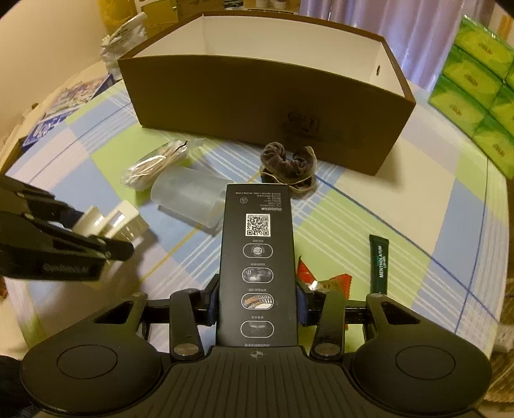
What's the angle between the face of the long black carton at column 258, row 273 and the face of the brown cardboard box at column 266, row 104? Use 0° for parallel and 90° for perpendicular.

86°

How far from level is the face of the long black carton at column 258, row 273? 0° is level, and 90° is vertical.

4°

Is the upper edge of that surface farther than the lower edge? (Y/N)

Y

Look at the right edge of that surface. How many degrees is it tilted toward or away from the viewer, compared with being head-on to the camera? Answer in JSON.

{"direction": "none", "degrees": 0}

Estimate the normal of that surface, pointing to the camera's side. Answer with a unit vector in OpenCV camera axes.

(0.00, -0.56, -0.83)

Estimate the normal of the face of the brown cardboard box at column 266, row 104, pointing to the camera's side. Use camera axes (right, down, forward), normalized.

(-0.28, 0.83, -0.49)

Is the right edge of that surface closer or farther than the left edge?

Closer

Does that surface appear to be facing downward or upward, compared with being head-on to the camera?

Down

